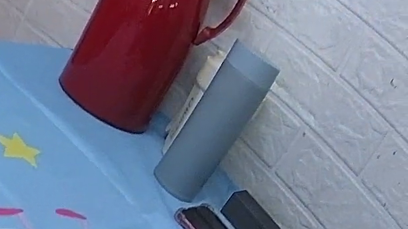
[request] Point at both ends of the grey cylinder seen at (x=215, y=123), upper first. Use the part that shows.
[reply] (x=258, y=53) and (x=169, y=192)
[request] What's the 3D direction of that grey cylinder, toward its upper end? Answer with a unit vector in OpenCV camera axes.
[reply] (0.55, -0.80, -0.24)
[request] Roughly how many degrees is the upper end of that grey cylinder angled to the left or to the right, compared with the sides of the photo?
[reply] 33° to the right
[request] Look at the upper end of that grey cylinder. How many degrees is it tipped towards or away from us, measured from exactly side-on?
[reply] 15° towards us
